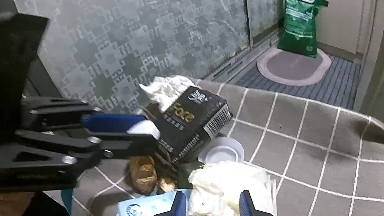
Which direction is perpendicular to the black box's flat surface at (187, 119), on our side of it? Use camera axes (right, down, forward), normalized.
[-0.39, -0.63, -0.67]
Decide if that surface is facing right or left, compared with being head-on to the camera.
Left.
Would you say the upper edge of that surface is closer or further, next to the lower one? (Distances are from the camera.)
Further.
